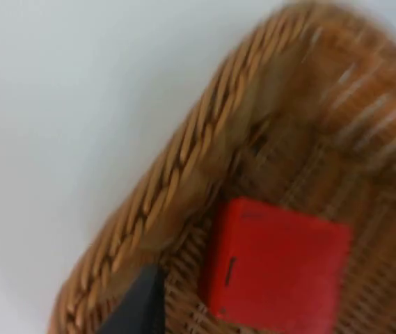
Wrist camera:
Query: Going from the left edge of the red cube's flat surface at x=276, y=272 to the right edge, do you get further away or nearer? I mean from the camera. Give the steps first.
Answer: Normal (right, down, forward): (0.13, -0.04, -0.99)
Result: further away
